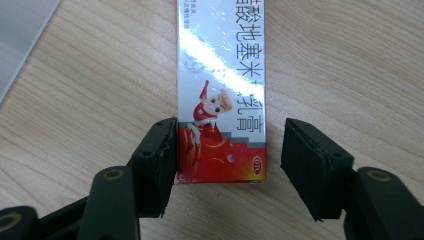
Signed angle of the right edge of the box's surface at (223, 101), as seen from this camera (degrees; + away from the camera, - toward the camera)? 0
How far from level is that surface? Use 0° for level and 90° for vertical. 2°
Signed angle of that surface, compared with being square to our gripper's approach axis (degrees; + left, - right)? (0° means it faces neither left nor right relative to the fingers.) 4
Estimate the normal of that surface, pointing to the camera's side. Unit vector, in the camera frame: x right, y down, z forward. [-0.06, -0.02, -1.00]
